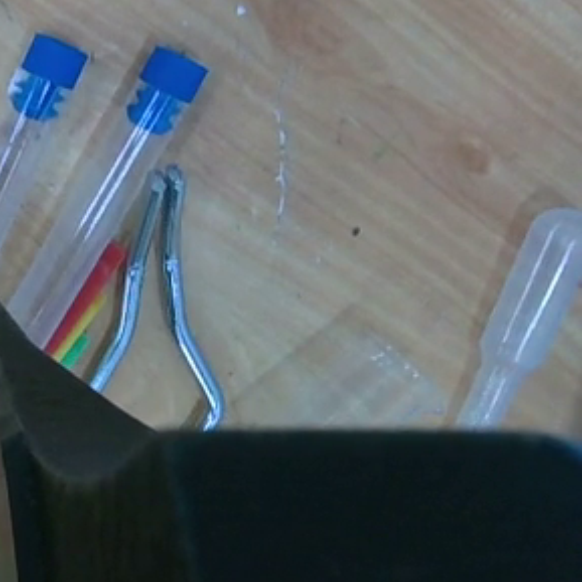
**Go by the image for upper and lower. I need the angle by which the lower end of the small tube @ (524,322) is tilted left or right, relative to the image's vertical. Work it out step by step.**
Ends: lower (479,433); upper (571,208)
Result: left by 22 deg

